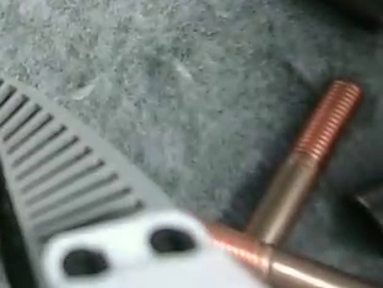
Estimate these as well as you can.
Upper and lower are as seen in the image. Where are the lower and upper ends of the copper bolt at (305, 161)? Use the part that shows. (260, 241) and (349, 81)
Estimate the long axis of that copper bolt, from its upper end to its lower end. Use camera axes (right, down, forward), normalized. [-0.52, 0.80, -0.30]
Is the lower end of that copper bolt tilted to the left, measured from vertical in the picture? Yes.
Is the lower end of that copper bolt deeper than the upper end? No.
